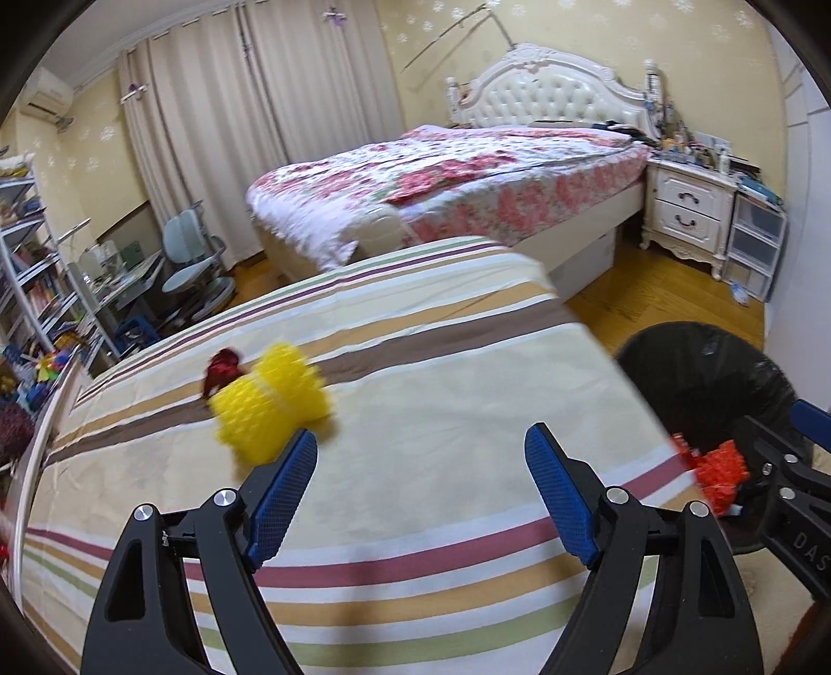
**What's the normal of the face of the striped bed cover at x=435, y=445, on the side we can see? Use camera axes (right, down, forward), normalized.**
(-0.20, -0.76, -0.61)

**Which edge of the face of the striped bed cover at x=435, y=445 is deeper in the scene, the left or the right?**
The left edge.

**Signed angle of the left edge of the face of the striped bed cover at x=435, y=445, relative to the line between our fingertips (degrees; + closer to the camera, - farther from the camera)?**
-12

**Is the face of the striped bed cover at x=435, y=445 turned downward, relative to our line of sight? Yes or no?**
No.

